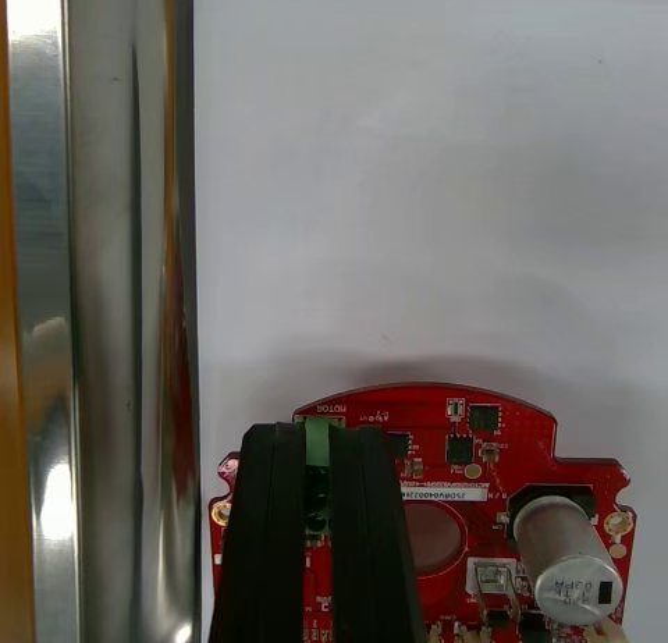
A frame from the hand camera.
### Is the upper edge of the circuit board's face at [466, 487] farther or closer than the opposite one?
Closer.

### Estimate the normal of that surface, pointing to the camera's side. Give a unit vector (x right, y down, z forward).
(0.01, 0.31, -0.95)

